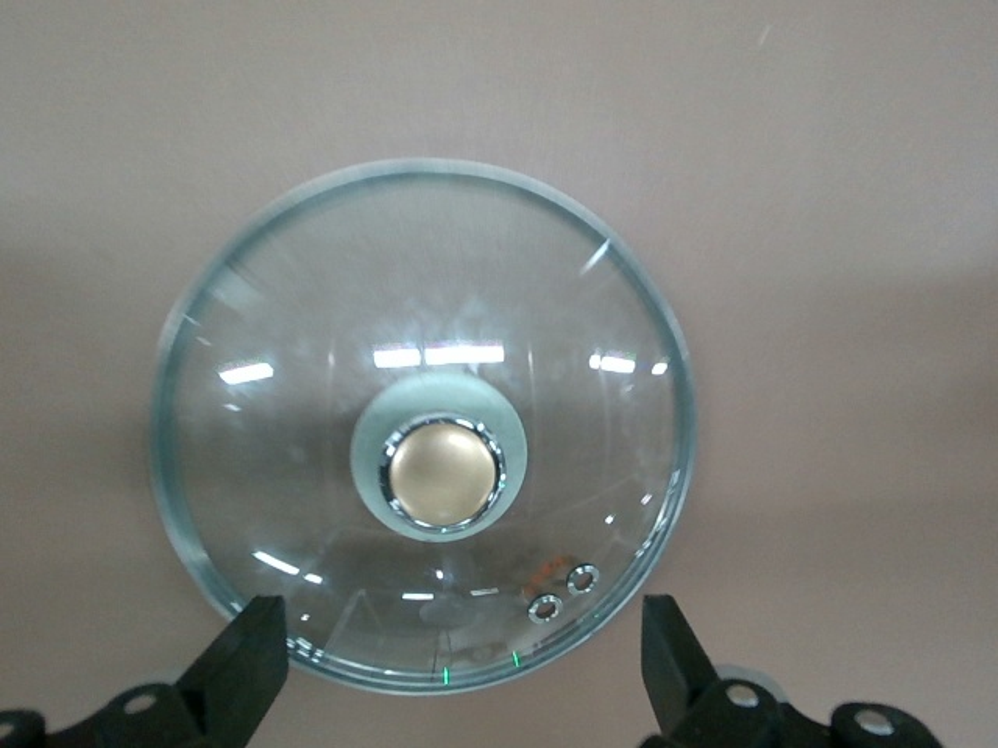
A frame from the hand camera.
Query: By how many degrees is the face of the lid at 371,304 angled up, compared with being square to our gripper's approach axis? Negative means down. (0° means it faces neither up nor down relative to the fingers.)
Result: -1
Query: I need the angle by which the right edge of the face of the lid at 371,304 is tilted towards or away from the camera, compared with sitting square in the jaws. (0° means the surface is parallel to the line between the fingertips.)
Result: Away by 8°.
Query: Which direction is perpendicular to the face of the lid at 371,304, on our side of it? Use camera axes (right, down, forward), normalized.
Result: x=0.12, y=0.09, z=-0.99
